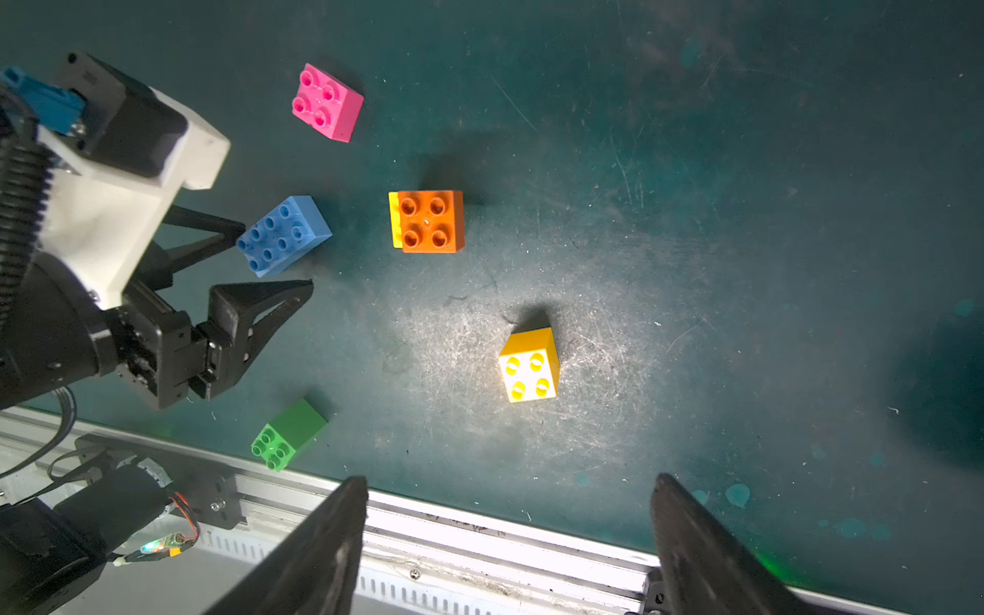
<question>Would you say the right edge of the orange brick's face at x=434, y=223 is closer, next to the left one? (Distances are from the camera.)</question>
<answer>yep</answer>
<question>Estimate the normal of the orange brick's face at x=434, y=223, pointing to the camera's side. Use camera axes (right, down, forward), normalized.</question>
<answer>x=-0.14, y=0.27, z=-0.95</answer>
